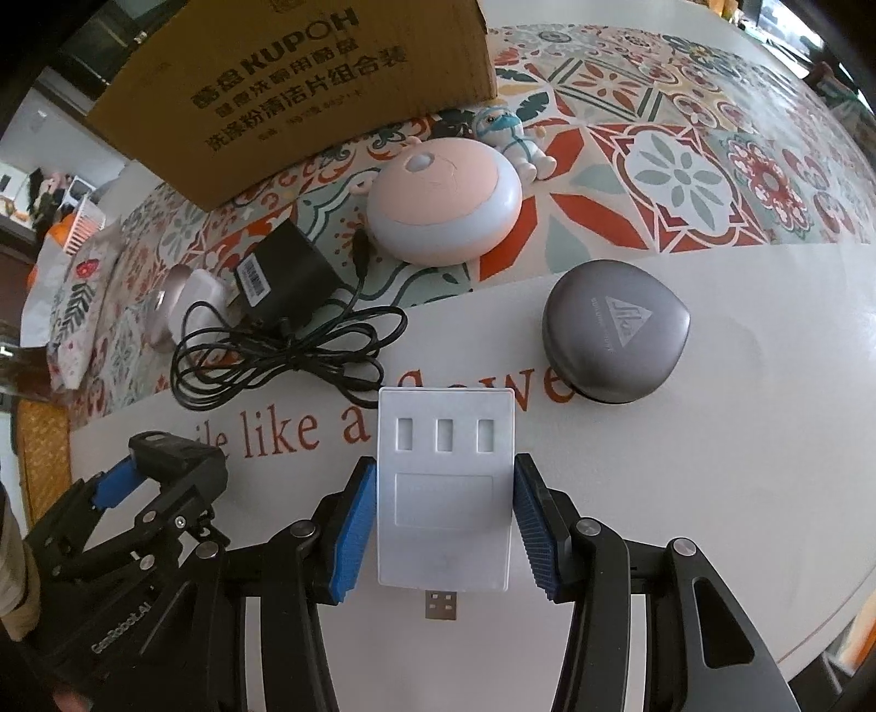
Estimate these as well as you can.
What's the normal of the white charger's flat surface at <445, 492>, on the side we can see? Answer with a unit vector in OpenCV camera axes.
(-0.10, -0.25, -0.96)
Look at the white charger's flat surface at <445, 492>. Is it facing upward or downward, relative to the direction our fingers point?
Upward.
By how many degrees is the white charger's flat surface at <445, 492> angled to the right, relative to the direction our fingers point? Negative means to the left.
-5
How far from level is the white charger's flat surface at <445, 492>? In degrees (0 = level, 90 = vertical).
8 degrees.
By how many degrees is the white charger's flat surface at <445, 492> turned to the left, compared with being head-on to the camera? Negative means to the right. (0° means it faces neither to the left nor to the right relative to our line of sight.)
4
